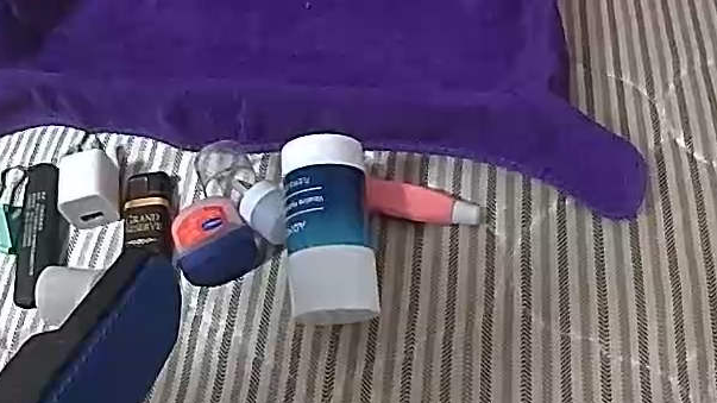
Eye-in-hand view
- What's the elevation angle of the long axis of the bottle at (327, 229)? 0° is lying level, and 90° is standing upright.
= 13 deg.
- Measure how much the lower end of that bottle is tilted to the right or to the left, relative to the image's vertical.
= 2 deg to the right.
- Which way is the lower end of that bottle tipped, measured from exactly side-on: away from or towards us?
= Towards us.
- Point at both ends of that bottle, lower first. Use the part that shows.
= (331, 323) and (325, 134)
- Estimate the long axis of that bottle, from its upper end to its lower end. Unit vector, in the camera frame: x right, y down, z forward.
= (0.04, 0.95, -0.31)
